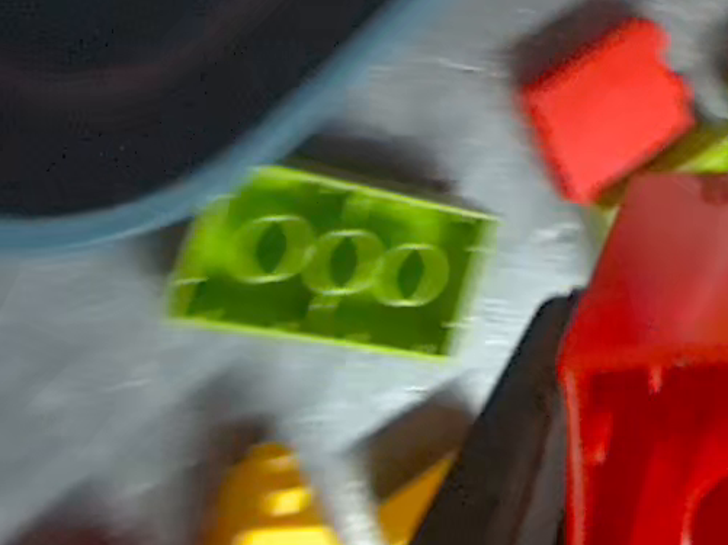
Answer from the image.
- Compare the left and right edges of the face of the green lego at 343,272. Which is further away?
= right
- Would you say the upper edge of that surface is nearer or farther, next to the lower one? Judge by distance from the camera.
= nearer
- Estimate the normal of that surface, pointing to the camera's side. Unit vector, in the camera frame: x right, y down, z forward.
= [0.25, 0.16, -0.96]
